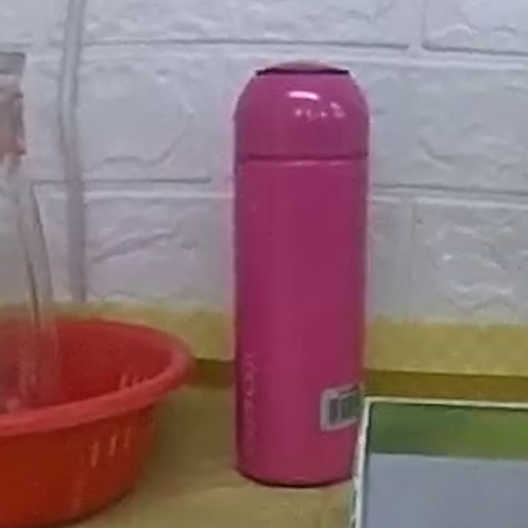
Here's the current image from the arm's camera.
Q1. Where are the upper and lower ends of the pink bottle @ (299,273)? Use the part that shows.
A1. (307,64) and (294,484)

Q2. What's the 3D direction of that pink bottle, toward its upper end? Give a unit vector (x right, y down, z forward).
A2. x=0.02, y=-0.99, z=-0.13

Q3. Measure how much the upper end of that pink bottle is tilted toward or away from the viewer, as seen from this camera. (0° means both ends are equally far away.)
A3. toward by 8 degrees

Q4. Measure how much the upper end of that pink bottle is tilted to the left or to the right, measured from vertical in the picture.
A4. right by 2 degrees

